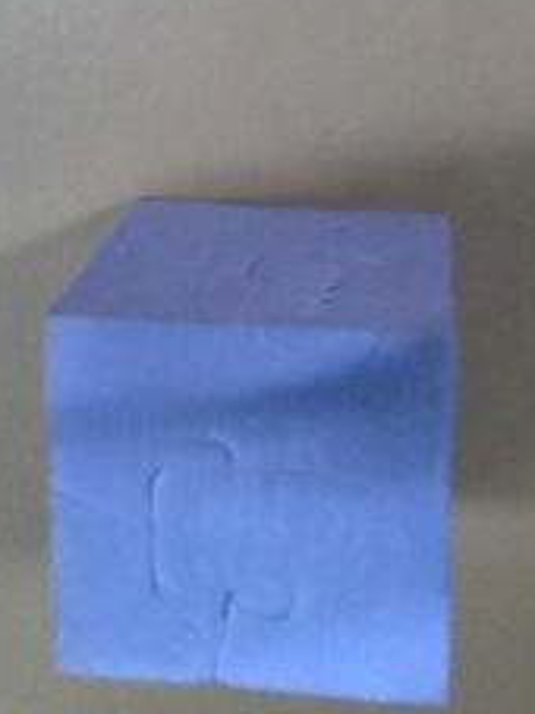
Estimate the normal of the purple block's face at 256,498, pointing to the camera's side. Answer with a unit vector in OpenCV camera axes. [-0.11, 0.39, -0.91]
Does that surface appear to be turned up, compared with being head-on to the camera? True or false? false
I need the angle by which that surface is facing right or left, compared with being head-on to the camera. 8° left
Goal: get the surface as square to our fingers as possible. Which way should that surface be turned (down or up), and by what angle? turn it 1° up
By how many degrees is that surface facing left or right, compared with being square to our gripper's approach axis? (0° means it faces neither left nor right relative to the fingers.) 4° left
